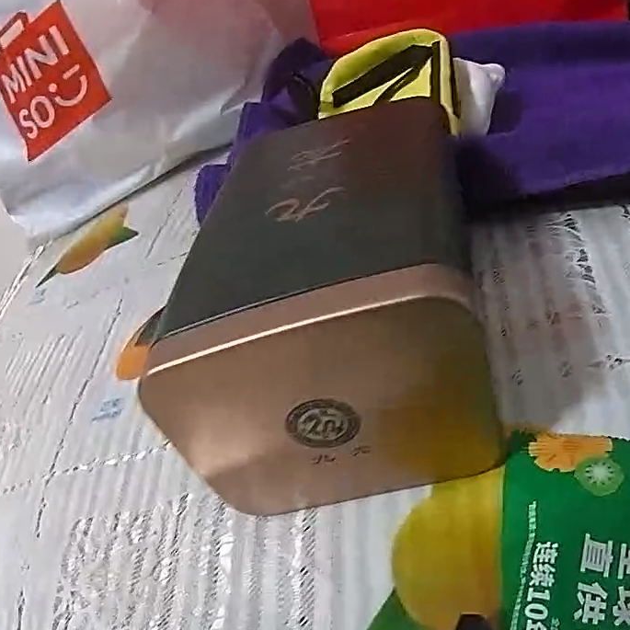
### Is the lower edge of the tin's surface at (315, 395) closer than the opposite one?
no

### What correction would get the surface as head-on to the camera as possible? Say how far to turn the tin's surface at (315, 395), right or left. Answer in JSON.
{"turn": "right", "degrees": 3}

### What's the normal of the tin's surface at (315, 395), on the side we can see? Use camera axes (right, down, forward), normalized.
(-0.06, 0.61, -0.79)

